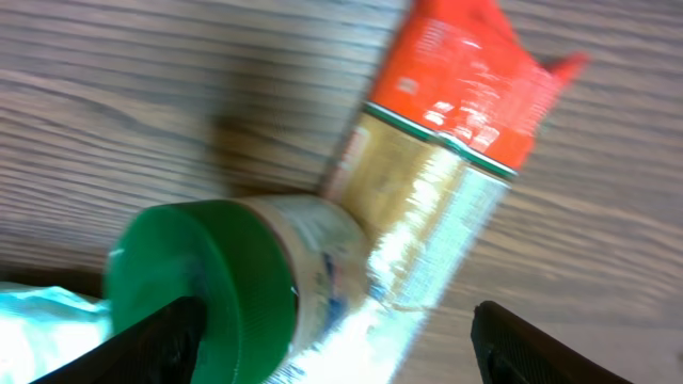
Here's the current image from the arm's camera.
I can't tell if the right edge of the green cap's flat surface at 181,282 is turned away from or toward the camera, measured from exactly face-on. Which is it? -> toward
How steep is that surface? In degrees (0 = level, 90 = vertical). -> 36°
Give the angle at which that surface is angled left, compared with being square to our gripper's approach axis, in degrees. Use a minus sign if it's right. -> 23
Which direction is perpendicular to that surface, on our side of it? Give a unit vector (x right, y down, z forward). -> [-0.35, -0.04, -0.94]
